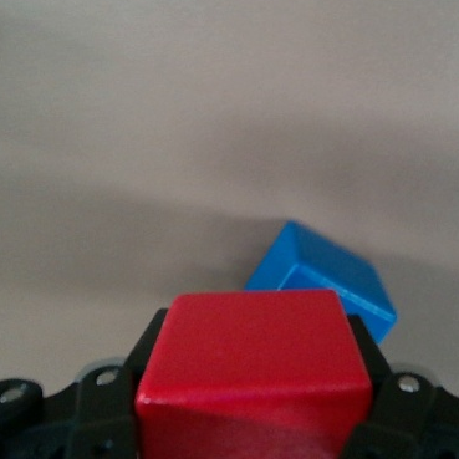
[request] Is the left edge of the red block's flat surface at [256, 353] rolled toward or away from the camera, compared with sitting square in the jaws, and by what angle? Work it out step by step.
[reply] Normal (right, down, forward): [-0.03, -0.91, -0.41]
Line between the fingertips: [0.99, 0.00, -0.13]
Result: 2° toward
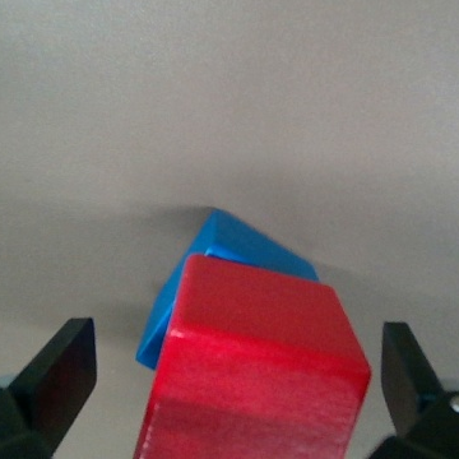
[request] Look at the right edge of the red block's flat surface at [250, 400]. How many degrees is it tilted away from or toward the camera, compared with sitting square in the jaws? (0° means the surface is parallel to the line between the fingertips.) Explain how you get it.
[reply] Normal (right, down, forward): [0.01, 0.33, -0.94]
Line between the fingertips: [1.00, -0.01, -0.09]
Result: 5° away
